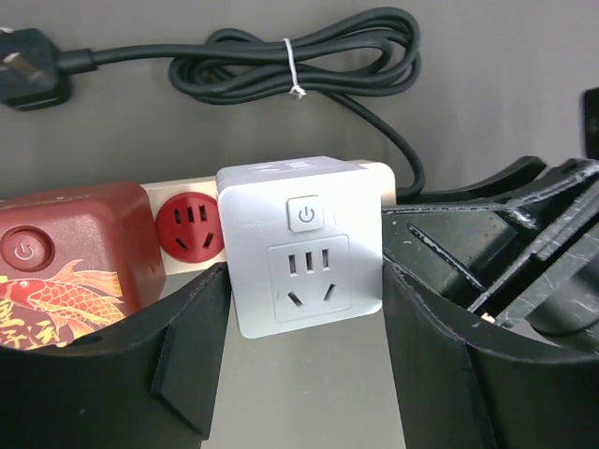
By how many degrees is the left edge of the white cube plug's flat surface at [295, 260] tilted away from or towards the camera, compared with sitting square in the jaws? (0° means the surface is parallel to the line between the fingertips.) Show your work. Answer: Normal (right, down, forward): (0.22, 0.23, -0.95)
Line between the fingertips: (1.00, 0.00, -0.03)
Result: Towards the camera by 15 deg
